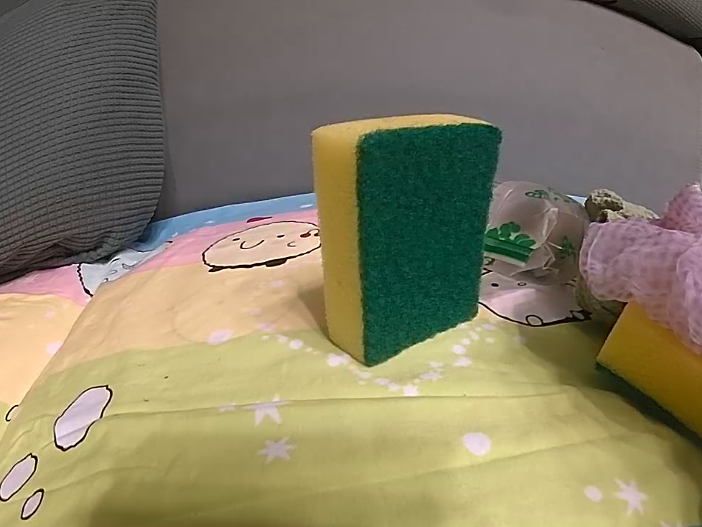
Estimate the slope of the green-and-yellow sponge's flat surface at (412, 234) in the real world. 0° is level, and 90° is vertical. 89°
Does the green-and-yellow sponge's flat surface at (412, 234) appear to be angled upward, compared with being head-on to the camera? Nope
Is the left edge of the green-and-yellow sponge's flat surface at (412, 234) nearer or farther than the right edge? Nearer
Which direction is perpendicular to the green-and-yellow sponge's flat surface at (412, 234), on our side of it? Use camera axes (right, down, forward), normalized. x=0.53, y=0.30, z=-0.79
